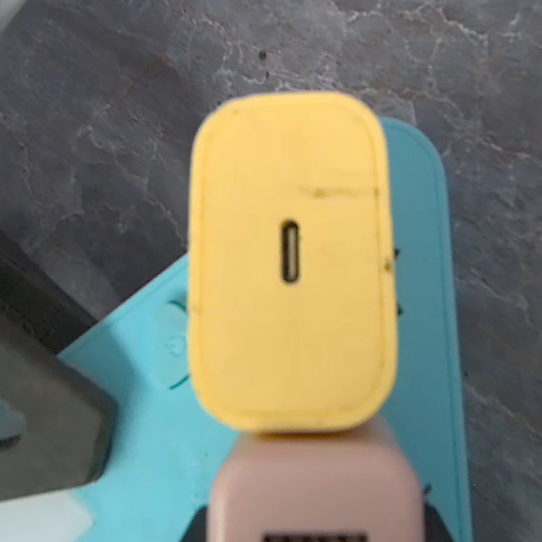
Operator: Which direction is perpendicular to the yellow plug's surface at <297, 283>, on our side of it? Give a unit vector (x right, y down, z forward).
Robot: (-0.09, -0.09, -0.99)
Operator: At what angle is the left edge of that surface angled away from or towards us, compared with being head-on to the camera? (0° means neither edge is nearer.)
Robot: Away by 3°.
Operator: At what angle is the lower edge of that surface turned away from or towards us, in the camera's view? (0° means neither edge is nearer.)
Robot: Towards by 4°.
